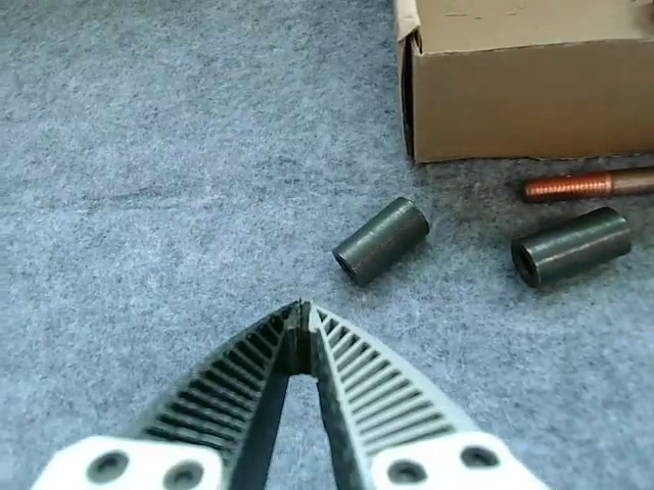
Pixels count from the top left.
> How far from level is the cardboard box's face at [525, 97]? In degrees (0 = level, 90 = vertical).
87°
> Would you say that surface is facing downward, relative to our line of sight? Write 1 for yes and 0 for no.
1
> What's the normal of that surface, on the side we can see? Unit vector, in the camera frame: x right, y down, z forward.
(-0.05, 0.93, -0.36)
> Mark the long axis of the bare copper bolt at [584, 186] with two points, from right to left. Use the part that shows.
[653, 180] and [522, 192]
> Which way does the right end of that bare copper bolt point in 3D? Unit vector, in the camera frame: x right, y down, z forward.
(0.97, -0.07, -0.23)
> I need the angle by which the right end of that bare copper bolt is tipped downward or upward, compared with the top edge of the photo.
5° upward
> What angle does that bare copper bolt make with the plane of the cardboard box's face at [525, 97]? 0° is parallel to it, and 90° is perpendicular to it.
2°
